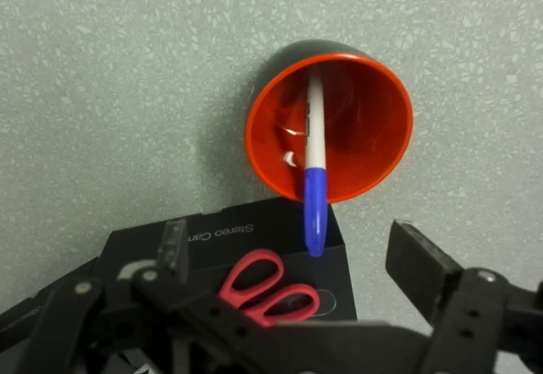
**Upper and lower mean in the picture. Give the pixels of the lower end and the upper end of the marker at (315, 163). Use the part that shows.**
(316, 256) and (314, 67)

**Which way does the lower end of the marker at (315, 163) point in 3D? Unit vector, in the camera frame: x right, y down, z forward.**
(-0.03, 0.95, -0.31)

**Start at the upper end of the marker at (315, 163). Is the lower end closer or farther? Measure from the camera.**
Closer.

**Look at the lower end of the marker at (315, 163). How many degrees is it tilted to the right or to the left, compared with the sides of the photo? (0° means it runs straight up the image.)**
0°.

